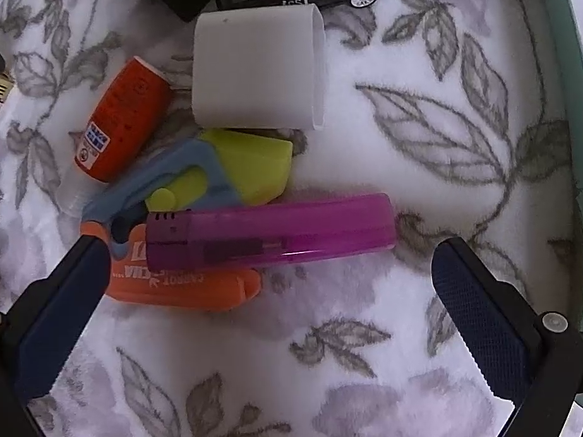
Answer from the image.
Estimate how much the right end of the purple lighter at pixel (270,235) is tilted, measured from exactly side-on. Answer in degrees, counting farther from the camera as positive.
2

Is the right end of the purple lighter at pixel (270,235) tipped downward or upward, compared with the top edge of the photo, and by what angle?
5° up.

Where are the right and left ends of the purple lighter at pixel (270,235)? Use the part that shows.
(394,220) and (144,243)

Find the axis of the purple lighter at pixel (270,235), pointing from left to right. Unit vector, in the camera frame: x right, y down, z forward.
(0.99, -0.10, 0.09)

